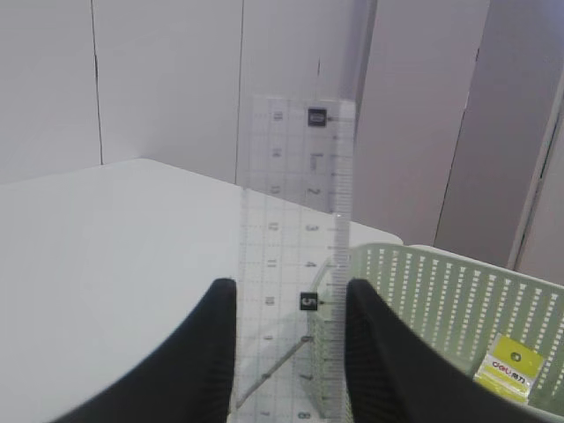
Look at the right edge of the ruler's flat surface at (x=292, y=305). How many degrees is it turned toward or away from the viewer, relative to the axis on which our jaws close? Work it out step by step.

Normal (right, down, forward): x=-0.04, y=0.01, z=-1.00
Line between the fingertips: x=1.00, y=0.01, z=-0.01
Result: 2° toward

